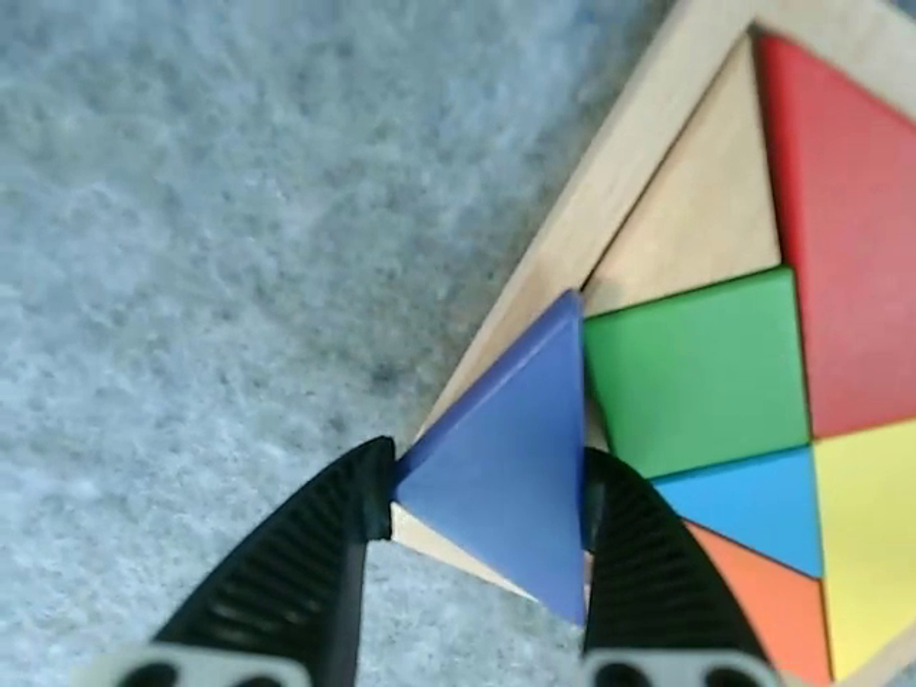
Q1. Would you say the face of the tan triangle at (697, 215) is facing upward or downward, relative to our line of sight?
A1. Down

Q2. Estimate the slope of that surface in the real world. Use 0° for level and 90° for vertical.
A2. 3°

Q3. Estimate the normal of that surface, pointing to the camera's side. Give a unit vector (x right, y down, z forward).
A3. x=-0.08, y=0.43, z=-0.90

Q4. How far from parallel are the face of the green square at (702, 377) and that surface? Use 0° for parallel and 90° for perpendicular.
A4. 2°

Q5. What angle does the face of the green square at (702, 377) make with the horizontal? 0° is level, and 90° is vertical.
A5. 1°

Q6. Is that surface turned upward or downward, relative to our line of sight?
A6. Down

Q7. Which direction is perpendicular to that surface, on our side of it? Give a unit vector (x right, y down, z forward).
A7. x=-0.05, y=0.43, z=-0.90

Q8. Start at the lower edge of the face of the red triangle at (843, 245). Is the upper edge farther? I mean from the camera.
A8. No

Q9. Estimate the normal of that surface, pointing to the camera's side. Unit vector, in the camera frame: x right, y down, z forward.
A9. x=-0.03, y=0.44, z=-0.90

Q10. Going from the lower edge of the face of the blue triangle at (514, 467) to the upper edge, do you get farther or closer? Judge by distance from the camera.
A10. Closer

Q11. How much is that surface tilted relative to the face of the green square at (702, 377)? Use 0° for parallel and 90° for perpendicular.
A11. 4°

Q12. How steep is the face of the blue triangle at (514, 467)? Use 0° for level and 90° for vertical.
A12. 5°

